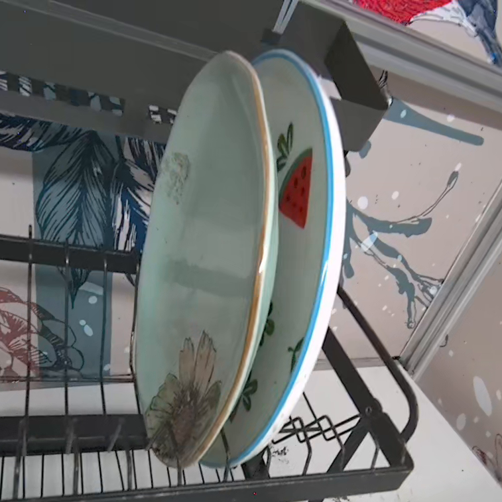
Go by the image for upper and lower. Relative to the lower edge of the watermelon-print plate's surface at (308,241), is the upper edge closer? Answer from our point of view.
no
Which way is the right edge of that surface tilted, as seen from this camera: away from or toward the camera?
toward
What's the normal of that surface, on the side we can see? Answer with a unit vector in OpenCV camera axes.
x=-0.85, y=-0.23, z=-0.48
